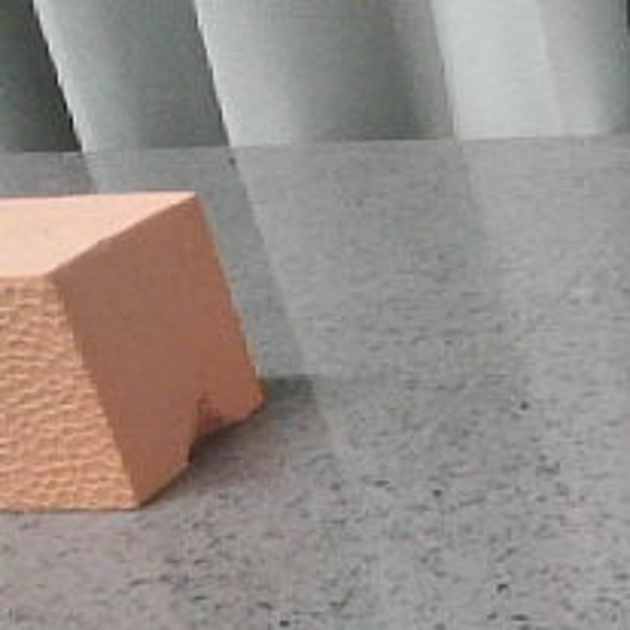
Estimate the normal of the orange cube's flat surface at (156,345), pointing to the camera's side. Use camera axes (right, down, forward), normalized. (0.87, -0.04, -0.49)
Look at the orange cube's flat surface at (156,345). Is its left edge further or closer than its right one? Closer
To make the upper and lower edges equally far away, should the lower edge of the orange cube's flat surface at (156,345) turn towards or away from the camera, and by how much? Turn it 4° away from the camera
